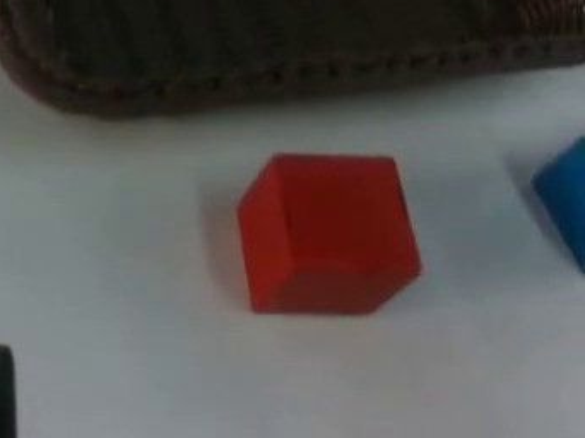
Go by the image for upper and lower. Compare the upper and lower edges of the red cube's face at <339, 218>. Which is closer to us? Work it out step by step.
Normal (right, down, forward): [0.33, -0.43, -0.84]
Result: Lower
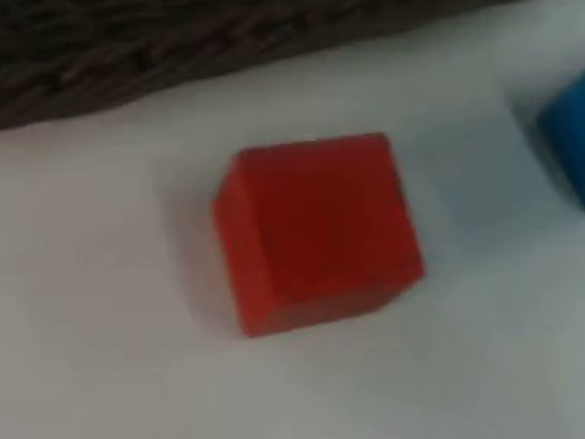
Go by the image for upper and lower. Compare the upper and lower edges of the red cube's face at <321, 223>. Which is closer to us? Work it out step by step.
Normal (right, down, forward): [0.22, -0.33, -0.92]
Result: Lower
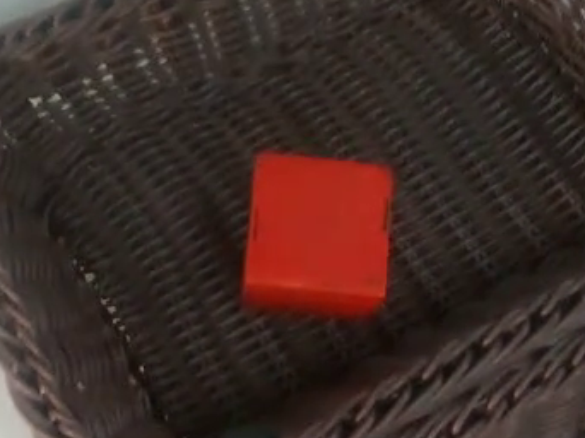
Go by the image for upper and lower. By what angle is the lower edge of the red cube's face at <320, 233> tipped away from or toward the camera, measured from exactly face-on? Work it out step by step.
Normal (right, down, forward): [0.07, -0.28, -0.96]
Result: Toward by 16 deg
